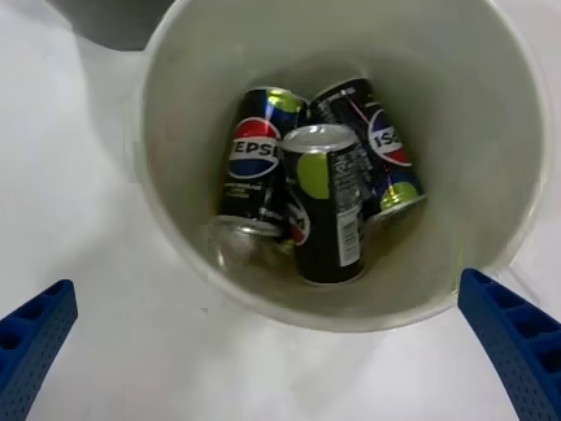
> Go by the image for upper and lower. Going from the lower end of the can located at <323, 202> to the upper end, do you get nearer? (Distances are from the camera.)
Yes
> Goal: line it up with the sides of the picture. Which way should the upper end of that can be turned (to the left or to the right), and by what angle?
Turn it 4° right
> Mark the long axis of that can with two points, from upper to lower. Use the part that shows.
<318, 124> and <329, 283>
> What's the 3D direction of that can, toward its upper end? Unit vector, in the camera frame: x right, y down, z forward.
[-0.08, -0.96, -0.26]
